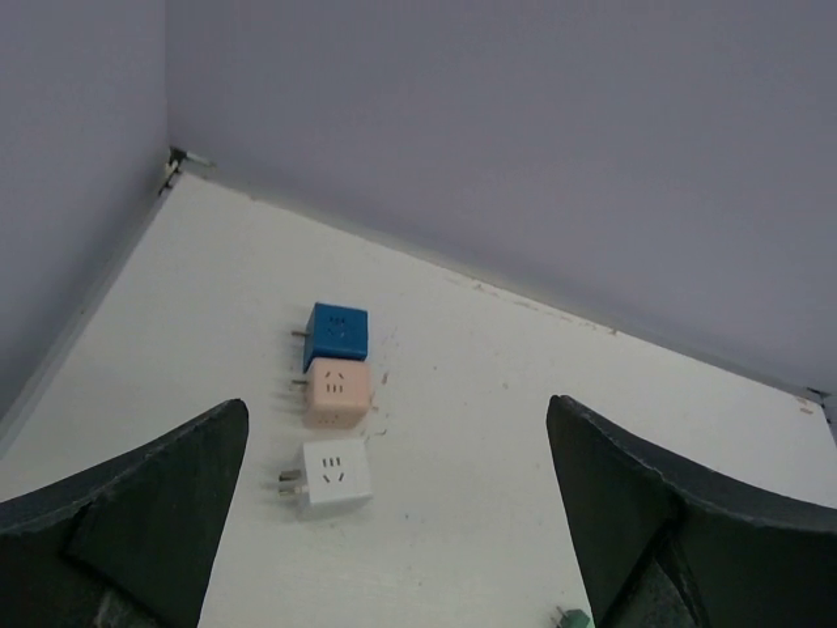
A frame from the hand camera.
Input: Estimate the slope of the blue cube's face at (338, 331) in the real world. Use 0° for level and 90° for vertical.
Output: 1 degree
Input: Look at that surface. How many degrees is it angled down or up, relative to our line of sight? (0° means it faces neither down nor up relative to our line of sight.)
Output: up by 31 degrees
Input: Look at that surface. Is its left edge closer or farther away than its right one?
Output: closer
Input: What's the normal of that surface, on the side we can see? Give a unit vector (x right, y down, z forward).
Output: (0.34, -0.53, -0.78)
